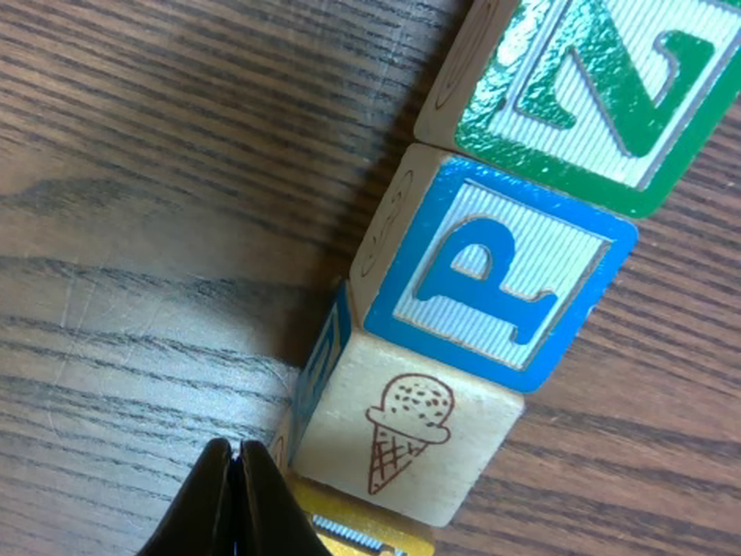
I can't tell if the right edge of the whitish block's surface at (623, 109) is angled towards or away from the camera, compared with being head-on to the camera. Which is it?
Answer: away from the camera
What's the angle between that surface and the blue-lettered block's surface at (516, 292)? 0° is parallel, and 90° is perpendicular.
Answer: 1 deg
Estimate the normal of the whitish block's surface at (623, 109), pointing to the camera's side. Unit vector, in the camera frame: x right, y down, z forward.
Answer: (0.08, 0.31, -0.95)
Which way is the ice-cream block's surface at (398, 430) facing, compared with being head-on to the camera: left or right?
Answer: right
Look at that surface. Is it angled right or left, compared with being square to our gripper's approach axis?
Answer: left
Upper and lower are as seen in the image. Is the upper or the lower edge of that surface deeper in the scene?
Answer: the lower edge
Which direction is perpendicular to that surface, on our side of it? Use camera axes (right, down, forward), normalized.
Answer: (0.09, 0.32, -0.94)
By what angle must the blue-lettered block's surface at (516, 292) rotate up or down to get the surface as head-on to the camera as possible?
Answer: turn it 20 deg up
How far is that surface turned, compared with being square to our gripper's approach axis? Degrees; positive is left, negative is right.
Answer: 8
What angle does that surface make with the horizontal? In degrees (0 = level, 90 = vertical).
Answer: 0 deg
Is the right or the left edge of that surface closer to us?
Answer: the left edge
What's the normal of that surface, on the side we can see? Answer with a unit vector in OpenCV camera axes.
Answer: (0.10, 0.30, -0.95)
